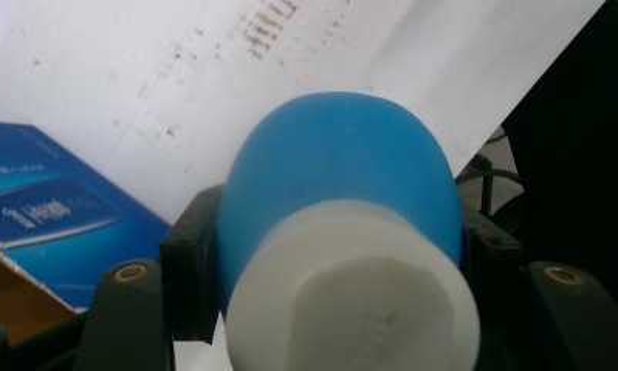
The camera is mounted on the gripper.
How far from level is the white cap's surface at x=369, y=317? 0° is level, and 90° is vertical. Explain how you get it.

Normal (right, down, forward): [0.05, 0.09, -0.99]
Up: [-0.02, 0.15, -0.99]
Result: 5°

